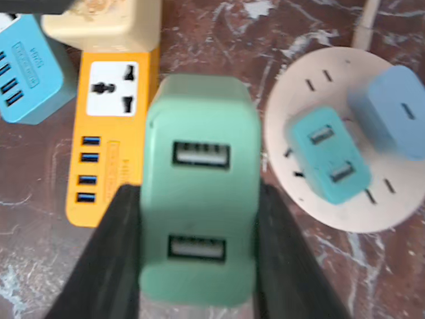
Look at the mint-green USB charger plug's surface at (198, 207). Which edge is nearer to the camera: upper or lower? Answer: Upper.
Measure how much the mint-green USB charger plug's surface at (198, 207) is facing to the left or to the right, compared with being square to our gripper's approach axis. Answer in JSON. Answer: {"direction": "left", "degrees": 3}
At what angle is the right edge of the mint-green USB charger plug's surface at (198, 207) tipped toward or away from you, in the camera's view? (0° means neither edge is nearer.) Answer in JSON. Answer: {"direction": "toward", "degrees": 2}
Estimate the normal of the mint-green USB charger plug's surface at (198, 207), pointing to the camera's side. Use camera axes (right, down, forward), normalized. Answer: (0.00, 0.32, -0.95)
